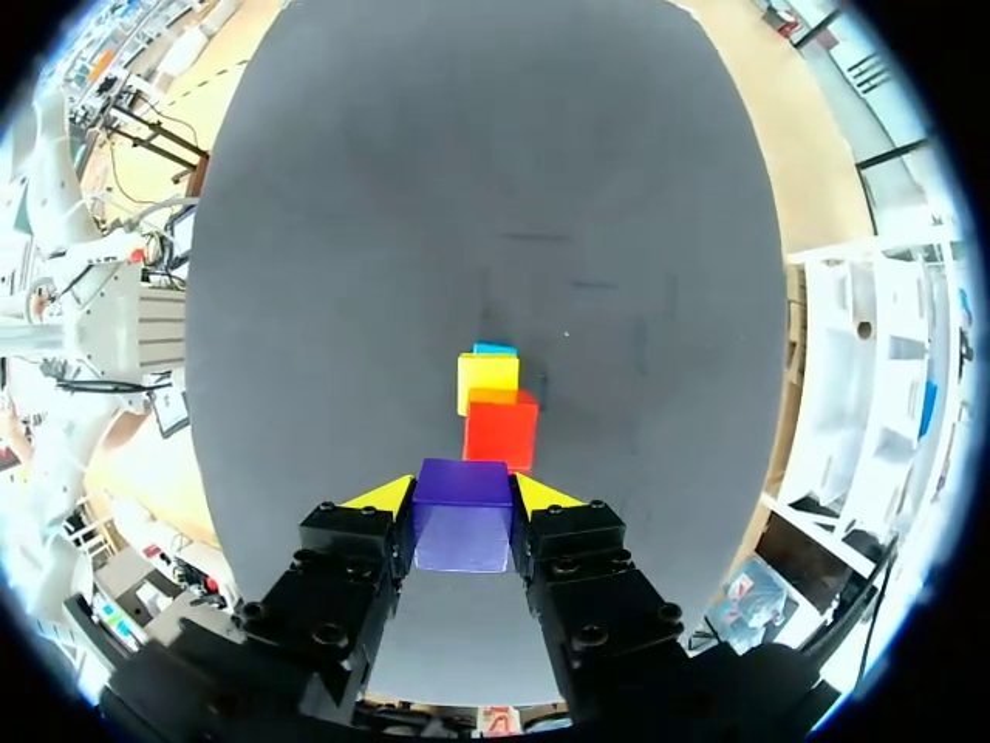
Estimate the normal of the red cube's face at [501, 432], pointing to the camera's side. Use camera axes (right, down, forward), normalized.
x=0.00, y=0.13, z=-0.99
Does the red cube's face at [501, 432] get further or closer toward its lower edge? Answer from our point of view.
further
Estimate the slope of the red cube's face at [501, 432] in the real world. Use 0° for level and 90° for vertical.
2 degrees
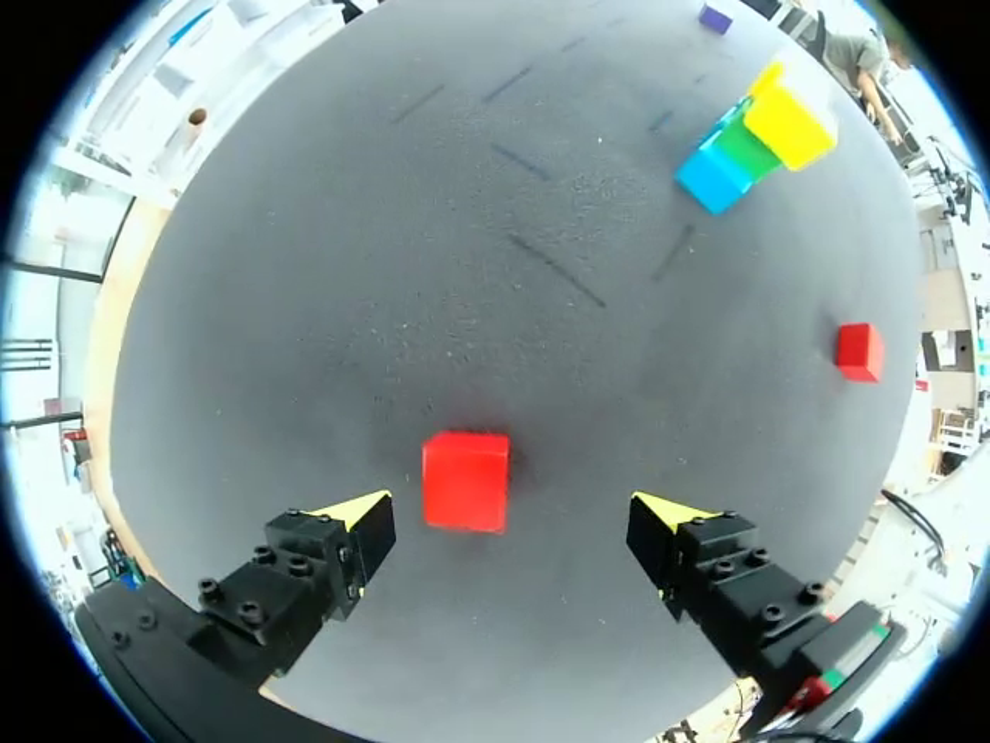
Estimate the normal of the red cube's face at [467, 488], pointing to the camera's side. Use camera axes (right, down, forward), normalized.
x=-0.05, y=-0.02, z=-1.00
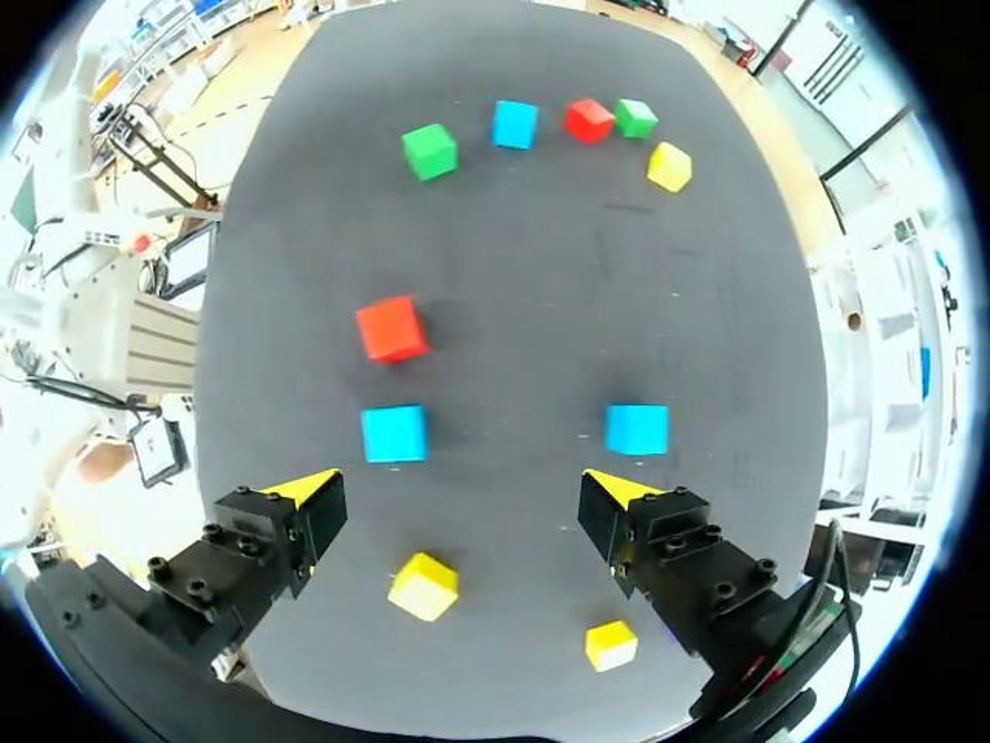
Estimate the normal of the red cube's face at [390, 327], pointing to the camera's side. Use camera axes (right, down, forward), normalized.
x=0.08, y=-0.09, z=-0.99
